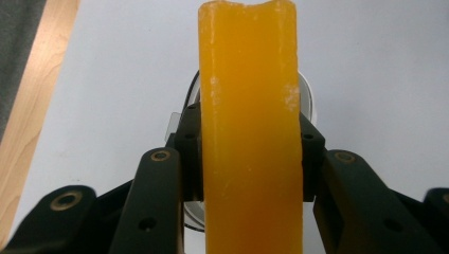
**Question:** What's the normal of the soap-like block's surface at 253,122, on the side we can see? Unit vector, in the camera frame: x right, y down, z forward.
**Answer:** [0.02, -0.02, -1.00]

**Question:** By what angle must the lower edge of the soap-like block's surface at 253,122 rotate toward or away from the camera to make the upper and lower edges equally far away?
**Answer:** Turn it 2 deg away from the camera.

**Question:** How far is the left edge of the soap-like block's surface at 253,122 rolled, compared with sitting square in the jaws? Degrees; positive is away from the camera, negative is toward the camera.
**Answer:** -1

